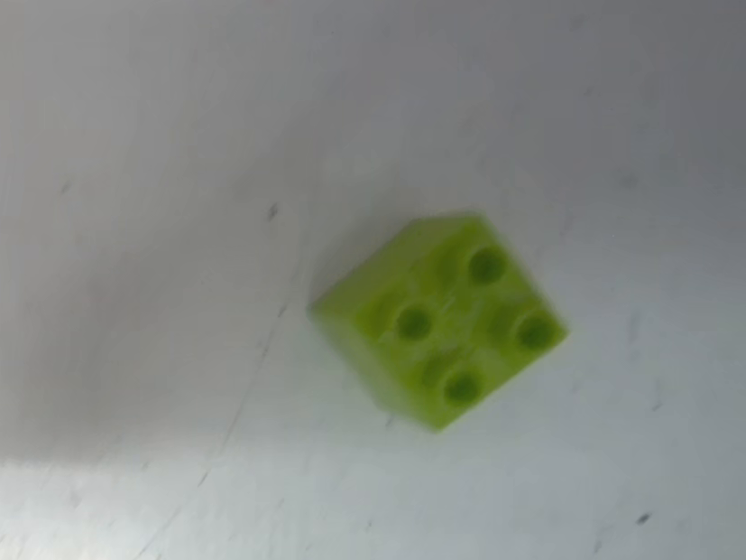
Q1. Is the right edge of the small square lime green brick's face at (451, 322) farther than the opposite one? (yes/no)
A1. yes

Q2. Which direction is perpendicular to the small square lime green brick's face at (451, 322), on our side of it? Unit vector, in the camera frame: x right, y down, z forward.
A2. (0.58, -0.09, -0.81)

